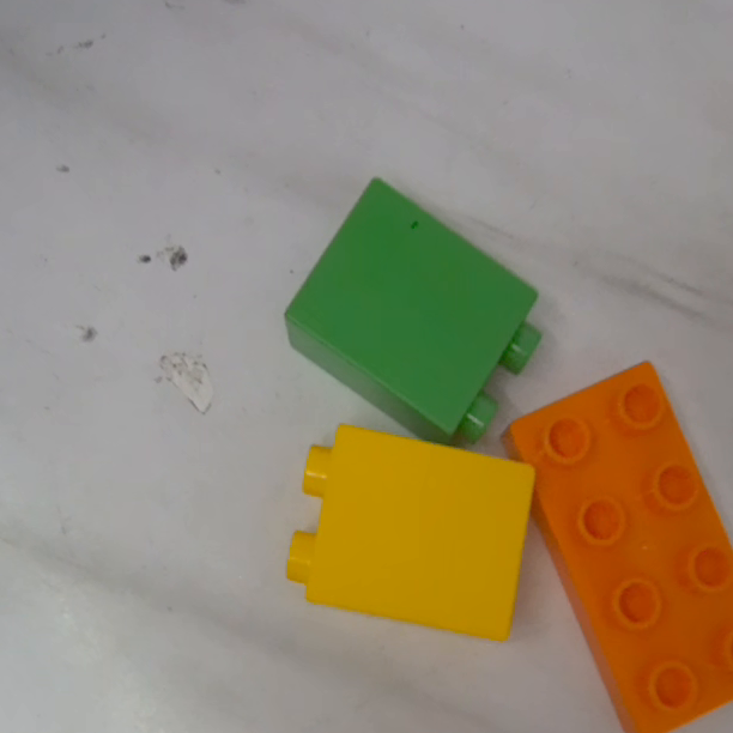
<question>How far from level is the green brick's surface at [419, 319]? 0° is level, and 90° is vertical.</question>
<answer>0 deg</answer>
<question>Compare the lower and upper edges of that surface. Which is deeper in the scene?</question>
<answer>Upper</answer>
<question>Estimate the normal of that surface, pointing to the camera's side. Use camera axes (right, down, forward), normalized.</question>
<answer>[0.03, -0.32, -0.95]</answer>
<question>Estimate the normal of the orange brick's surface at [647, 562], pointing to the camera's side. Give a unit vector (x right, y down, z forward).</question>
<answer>[0.02, -0.34, -0.94]</answer>
